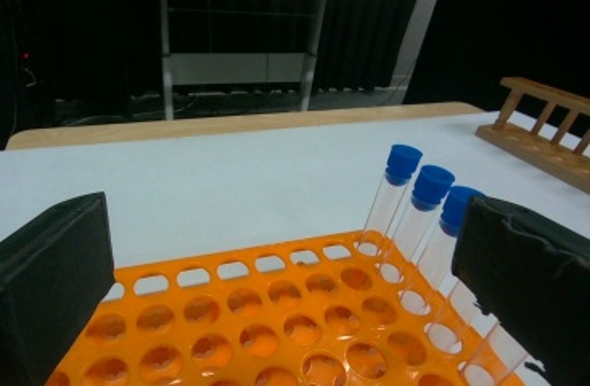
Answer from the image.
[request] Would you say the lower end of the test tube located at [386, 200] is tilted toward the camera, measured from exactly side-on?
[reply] Nope.
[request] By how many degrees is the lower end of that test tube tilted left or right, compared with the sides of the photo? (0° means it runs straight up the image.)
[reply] 23 degrees left.
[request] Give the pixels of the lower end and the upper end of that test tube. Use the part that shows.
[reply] [365, 253] and [409, 146]
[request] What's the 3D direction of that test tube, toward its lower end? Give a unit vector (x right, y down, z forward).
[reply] (-0.18, 0.81, 0.56)
